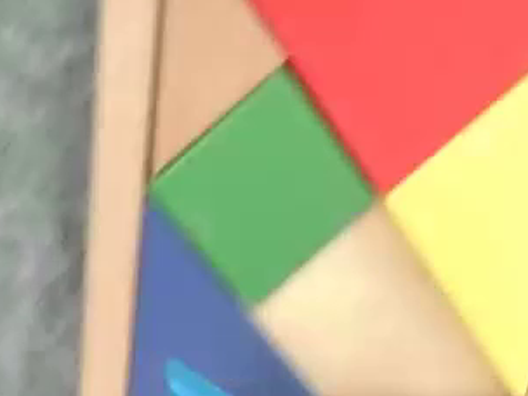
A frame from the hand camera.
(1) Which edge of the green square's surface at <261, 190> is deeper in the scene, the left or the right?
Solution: right
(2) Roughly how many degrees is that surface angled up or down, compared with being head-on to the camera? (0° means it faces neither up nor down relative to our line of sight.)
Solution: down by 15 deg
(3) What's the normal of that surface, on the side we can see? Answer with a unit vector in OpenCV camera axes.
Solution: x=0.33, y=0.25, z=-0.91
